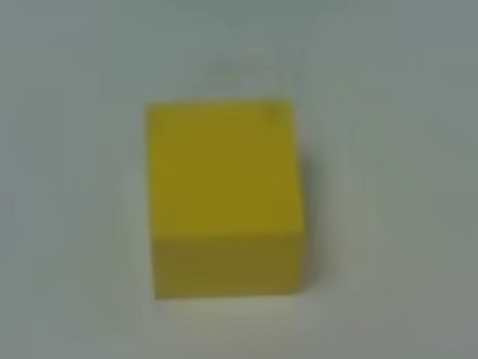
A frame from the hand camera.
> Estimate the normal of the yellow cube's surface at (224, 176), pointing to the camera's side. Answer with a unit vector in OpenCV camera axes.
[0.03, -0.46, -0.89]
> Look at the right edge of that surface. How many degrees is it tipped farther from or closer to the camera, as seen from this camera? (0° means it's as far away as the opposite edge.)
Farther by 1°.
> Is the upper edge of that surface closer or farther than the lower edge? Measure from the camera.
Farther.
